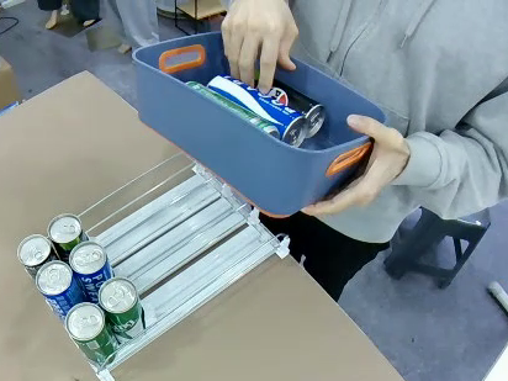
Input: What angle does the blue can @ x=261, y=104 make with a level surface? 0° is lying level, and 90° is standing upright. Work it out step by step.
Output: Ends: right x=308, y=133; left x=212, y=77
Axis, left to right (right, down, forward): x=0.76, y=0.55, z=-0.36
Up: x=0.12, y=-0.60, z=-0.79
Result: 3°
